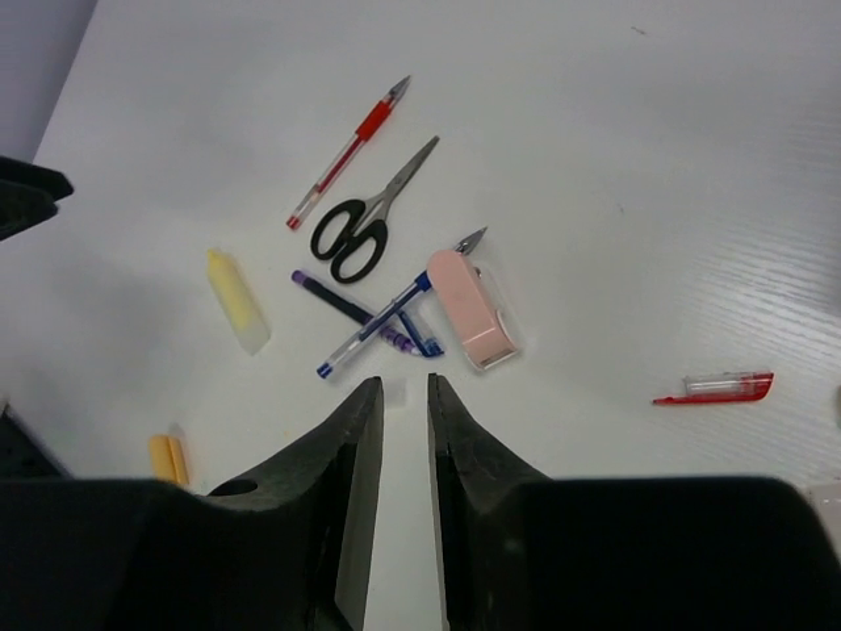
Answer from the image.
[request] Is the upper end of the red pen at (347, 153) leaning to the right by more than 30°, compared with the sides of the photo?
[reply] Yes
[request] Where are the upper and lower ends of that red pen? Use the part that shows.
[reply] (409, 77) and (289, 226)
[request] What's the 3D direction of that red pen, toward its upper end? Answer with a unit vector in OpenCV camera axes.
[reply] [0.66, -0.71, -0.23]
